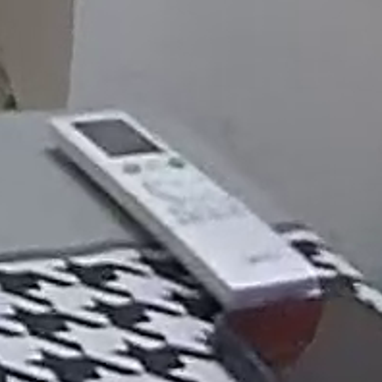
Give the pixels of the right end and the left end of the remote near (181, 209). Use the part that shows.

(302, 310) and (56, 111)

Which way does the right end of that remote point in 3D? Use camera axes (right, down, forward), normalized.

x=0.56, y=0.39, z=-0.73

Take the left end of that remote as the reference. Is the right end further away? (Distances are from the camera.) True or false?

false

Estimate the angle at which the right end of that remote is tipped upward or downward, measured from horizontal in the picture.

39 degrees downward

